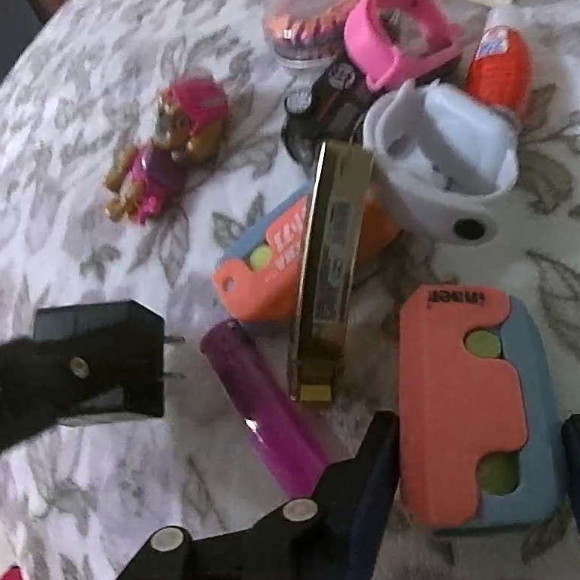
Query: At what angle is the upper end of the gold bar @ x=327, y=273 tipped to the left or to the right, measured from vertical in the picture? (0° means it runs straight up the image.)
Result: 9 degrees to the right.
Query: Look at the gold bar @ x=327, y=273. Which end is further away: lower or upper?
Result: The lower end.
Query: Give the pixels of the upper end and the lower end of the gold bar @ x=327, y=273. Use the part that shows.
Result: x=352, y=142 and x=310, y=405
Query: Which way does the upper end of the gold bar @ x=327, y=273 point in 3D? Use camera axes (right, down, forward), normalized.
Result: [0.13, -0.97, -0.22]
